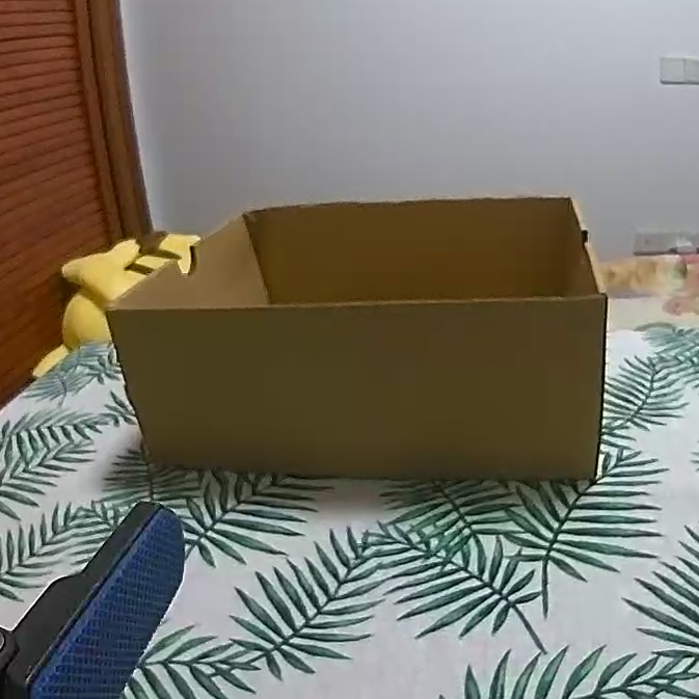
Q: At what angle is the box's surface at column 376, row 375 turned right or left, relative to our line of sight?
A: left by 13°
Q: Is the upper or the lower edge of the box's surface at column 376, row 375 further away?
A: lower
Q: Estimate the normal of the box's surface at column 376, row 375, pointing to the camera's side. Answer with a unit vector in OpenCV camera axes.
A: [-0.22, 0.49, -0.85]
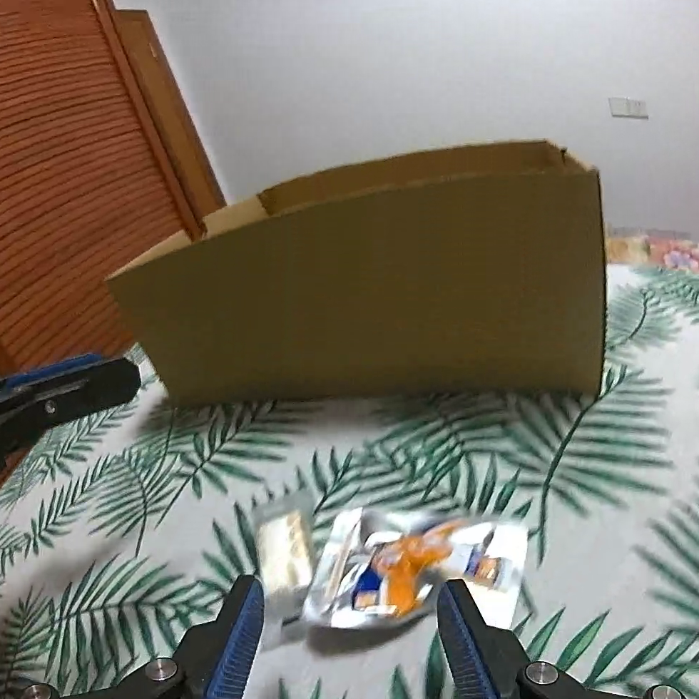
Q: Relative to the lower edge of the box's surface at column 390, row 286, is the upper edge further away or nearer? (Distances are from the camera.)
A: nearer
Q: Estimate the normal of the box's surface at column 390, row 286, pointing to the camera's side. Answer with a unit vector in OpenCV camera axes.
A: [-0.29, 0.55, -0.78]
